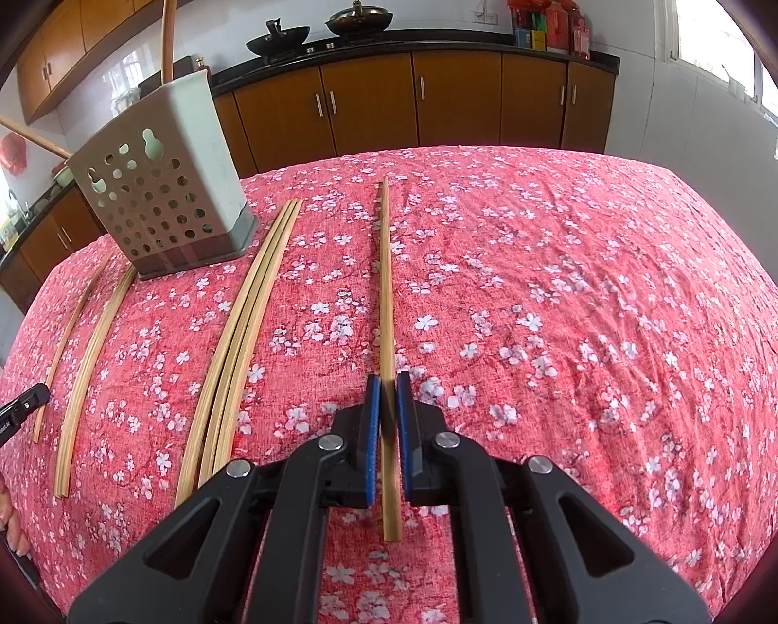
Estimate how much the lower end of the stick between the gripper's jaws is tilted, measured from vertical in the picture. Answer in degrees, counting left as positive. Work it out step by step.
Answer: Ends: lower (x=391, y=542); upper (x=383, y=177)
Result: -1
